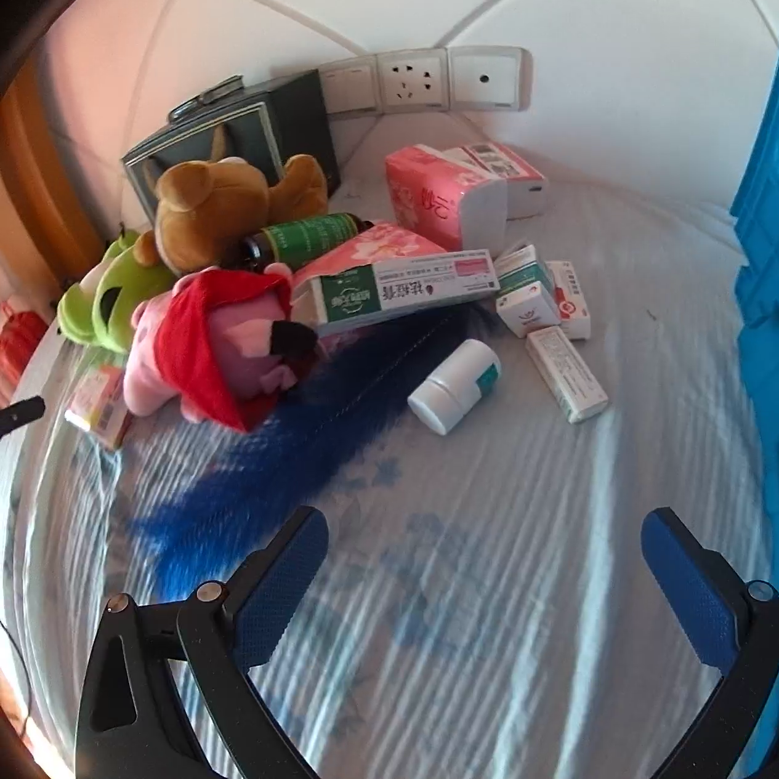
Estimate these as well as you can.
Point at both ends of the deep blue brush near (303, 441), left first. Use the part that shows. (155, 593) and (471, 300)
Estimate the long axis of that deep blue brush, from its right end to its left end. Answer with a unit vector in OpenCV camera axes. [-0.74, 0.63, -0.24]
